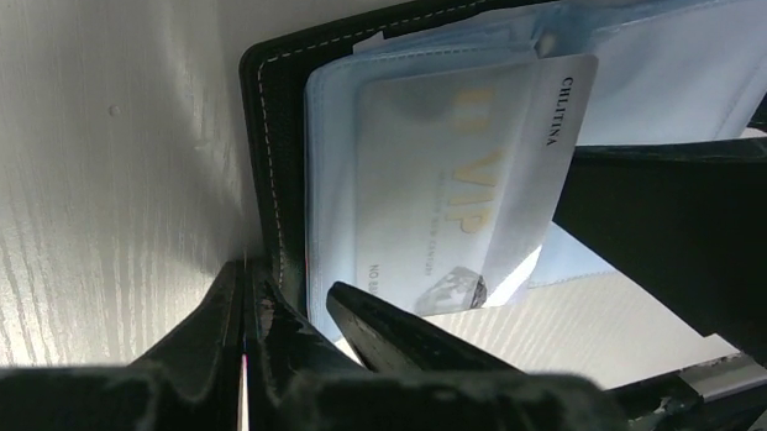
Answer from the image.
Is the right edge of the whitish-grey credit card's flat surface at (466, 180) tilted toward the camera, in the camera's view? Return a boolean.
false
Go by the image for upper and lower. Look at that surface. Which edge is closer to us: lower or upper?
the upper edge
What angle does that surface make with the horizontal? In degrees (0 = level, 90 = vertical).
8 degrees
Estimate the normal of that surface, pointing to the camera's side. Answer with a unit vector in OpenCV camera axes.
x=0.33, y=0.61, z=-0.72
